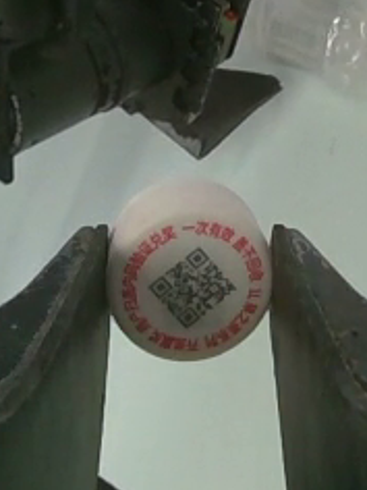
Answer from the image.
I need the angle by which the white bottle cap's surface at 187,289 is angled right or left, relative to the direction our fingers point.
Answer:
5° right.
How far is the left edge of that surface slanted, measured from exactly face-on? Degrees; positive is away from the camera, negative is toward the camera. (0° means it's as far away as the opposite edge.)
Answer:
-3
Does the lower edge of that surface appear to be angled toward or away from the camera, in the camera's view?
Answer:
Away.
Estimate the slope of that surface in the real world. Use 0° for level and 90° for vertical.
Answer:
62°.
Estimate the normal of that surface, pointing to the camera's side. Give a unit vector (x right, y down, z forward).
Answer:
(0.05, 0.33, -0.94)
